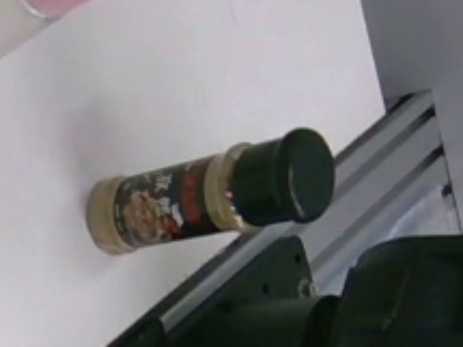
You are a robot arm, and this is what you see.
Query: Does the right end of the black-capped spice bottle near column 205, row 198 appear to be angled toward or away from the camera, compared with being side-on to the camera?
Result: toward
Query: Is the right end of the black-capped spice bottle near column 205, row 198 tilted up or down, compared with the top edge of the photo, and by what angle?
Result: up by 12°
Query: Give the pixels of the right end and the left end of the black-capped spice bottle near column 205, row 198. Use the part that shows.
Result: column 334, row 171 and column 88, row 223
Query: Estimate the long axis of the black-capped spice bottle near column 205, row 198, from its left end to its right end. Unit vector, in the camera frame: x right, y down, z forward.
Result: [0.86, -0.16, -0.49]
